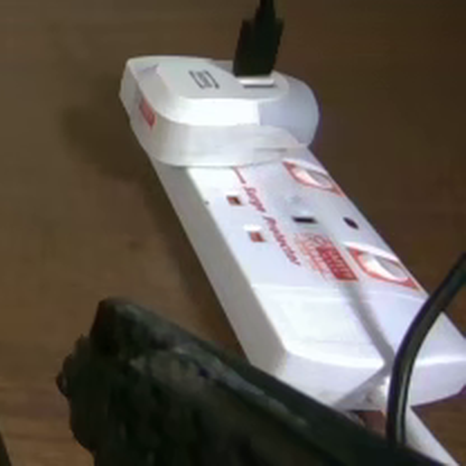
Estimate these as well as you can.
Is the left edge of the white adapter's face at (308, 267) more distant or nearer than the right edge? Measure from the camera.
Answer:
nearer
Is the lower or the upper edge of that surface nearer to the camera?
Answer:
the lower edge
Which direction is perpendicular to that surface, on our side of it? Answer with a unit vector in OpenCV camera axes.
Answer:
[0.26, -0.74, -0.63]
